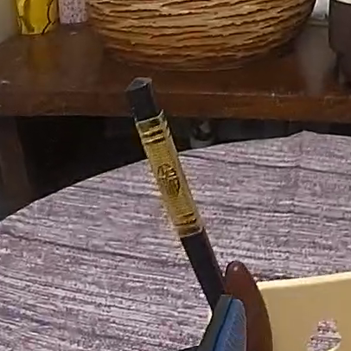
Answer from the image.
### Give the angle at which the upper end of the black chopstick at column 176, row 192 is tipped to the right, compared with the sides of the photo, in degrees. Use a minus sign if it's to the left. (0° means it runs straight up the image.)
-21

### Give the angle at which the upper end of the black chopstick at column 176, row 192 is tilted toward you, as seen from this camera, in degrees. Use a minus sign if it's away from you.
21

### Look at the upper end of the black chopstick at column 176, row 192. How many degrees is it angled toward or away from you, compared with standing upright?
Away from me by 13°.

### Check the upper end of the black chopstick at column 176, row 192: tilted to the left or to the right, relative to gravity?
To the left.

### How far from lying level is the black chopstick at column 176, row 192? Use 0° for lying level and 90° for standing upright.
70°.

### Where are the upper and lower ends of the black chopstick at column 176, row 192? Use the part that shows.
column 136, row 78 and column 221, row 305

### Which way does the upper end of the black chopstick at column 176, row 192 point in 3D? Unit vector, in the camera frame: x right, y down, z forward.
x=-0.33, y=-0.89, z=-0.31

